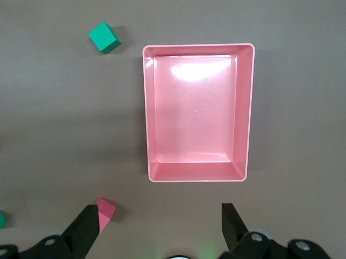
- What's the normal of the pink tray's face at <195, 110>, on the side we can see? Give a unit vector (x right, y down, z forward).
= [-0.05, 0.23, -0.97]
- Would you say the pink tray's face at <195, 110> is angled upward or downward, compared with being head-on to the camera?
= Downward
